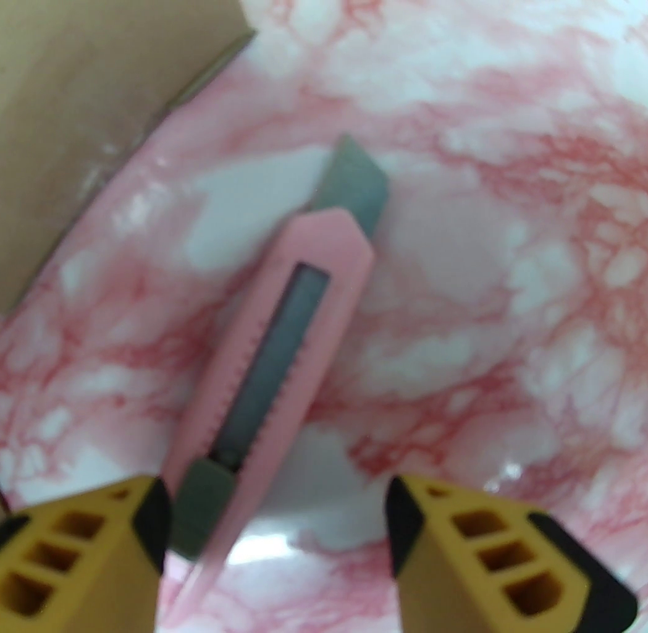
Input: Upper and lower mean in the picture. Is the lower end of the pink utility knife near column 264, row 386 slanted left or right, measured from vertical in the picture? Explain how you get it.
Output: Ends: lower column 159, row 614; upper column 366, row 144
Result: left
